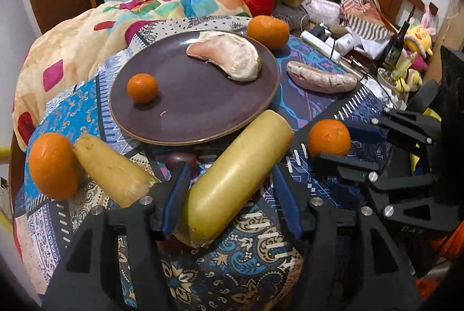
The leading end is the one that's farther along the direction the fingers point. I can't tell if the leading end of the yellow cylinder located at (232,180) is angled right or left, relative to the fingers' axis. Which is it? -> right
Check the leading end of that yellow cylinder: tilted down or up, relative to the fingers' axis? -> up
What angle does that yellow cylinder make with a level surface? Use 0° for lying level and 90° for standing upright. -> 1°
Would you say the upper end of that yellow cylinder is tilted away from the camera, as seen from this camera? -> yes
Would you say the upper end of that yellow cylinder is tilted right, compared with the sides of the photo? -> yes
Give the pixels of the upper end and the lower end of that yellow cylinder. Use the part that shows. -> (279,115) and (182,242)
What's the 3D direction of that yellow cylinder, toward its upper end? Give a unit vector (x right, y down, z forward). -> [0.58, -0.74, 0.33]
